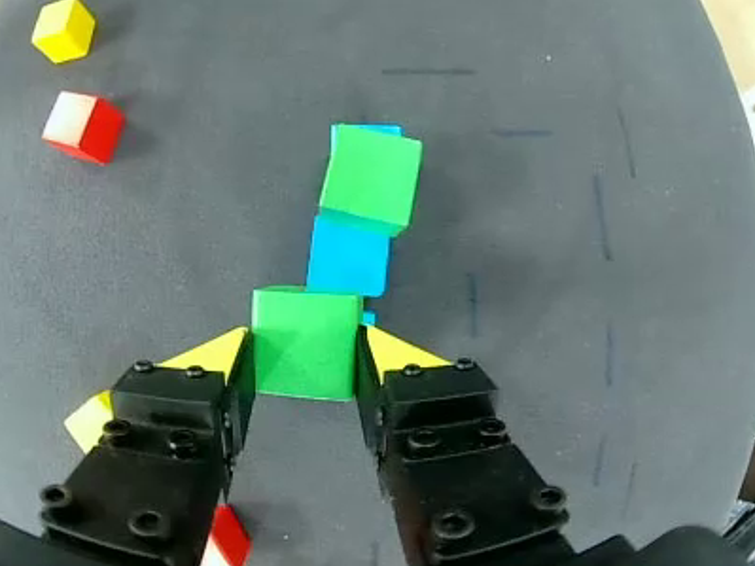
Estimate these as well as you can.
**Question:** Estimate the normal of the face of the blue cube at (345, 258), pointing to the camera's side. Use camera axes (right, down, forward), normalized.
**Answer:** x=0.10, y=-0.05, z=-0.99

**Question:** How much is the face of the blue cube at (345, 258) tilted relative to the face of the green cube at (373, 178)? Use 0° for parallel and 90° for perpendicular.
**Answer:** 3 degrees

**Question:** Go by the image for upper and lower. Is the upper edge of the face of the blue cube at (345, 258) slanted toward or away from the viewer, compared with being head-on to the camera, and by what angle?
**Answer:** 6 degrees away from the viewer

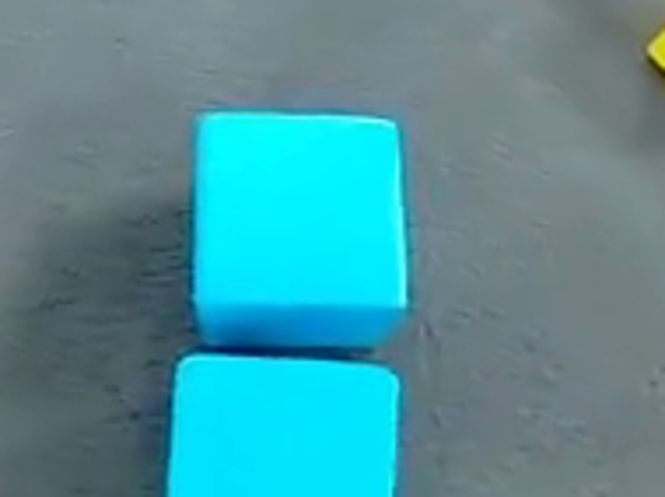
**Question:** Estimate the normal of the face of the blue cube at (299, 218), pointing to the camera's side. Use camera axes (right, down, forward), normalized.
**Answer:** x=0.09, y=-0.35, z=-0.93

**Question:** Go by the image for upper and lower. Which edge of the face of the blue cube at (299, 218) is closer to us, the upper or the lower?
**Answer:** the lower edge

